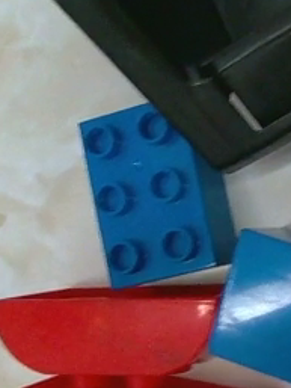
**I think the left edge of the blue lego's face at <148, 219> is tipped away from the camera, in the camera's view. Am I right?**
Yes

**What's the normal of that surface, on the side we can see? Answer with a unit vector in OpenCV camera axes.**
x=-0.49, y=-0.04, z=-0.87

